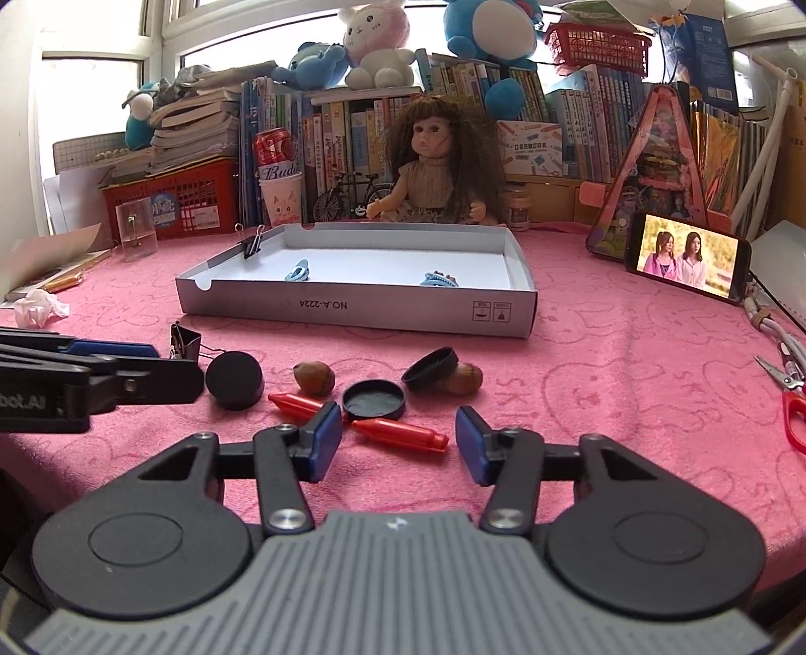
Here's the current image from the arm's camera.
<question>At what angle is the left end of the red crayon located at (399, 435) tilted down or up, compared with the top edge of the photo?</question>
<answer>12° up</answer>
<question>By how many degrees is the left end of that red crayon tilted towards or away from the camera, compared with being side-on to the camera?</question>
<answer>17° away from the camera</answer>
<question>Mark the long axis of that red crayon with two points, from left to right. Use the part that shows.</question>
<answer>(350, 424) and (448, 444)</answer>
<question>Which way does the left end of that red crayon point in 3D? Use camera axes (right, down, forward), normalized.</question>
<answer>[-0.94, -0.11, 0.32]</answer>
